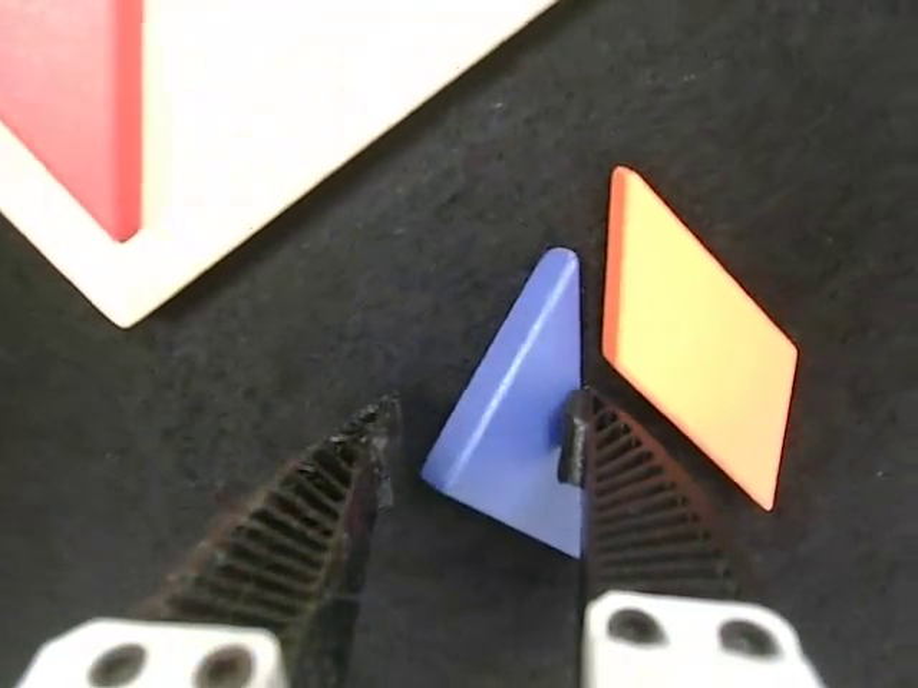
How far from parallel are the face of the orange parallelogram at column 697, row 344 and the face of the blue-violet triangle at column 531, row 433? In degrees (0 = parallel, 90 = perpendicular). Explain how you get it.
Normal (right, down, forward): x=0.26, y=0.26, z=-0.93
Other normal: x=0.40, y=0.34, z=-0.85
Result: 10 deg

